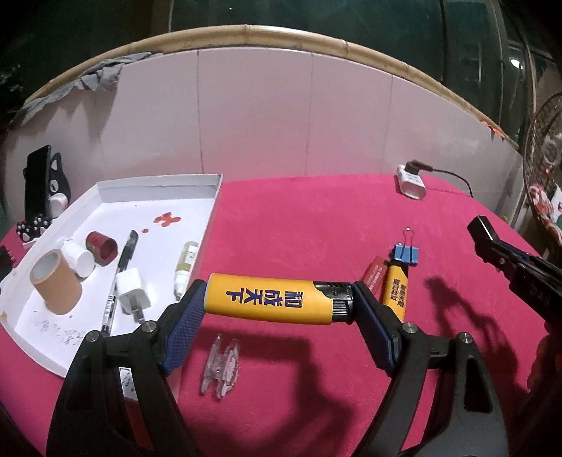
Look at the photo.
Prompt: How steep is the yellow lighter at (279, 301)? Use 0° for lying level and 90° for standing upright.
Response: 0°

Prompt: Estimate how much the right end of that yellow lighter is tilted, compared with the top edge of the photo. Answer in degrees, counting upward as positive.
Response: -5

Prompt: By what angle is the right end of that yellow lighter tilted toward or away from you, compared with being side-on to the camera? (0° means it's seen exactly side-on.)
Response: 1° toward

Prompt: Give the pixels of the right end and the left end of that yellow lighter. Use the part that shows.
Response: (353, 305) and (205, 291)

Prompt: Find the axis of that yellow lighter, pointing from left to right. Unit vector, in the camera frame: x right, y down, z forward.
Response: x=1.00, y=0.08, z=-0.04

